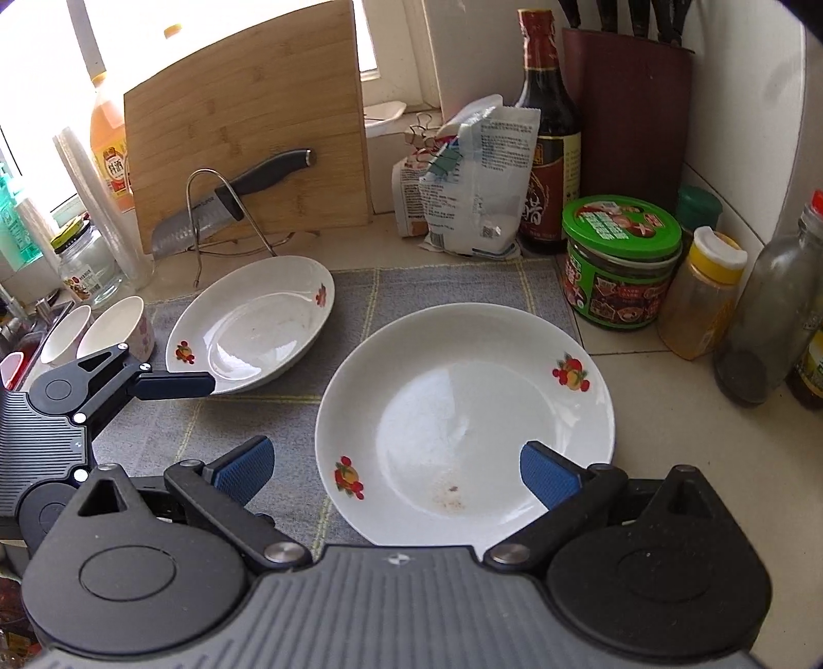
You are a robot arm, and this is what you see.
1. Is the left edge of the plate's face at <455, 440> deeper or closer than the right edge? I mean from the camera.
Deeper.
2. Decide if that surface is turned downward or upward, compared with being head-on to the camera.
Upward.
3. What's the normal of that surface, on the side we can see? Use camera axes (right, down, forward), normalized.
[-0.23, -0.66, -0.71]
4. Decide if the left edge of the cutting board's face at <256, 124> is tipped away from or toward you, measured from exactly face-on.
Away from me.
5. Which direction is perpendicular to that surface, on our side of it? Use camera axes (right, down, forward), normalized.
[-0.23, 0.41, -0.88]
